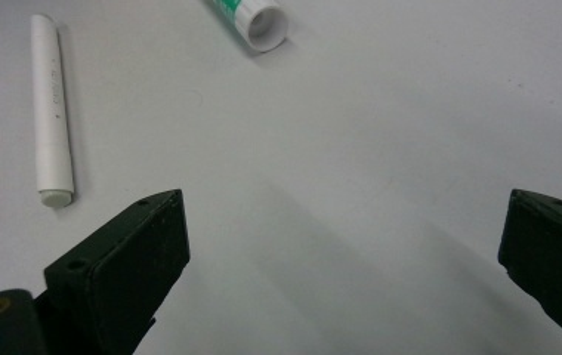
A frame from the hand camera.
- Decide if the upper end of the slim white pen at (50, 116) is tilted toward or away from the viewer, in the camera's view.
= Away.
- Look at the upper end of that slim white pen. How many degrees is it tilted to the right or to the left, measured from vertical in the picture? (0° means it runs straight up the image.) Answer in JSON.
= {"direction": "left", "degrees": 4}
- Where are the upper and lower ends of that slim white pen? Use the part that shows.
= (43, 15) and (56, 207)
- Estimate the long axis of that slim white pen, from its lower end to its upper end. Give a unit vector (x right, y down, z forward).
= [-0.38, -0.77, 0.51]
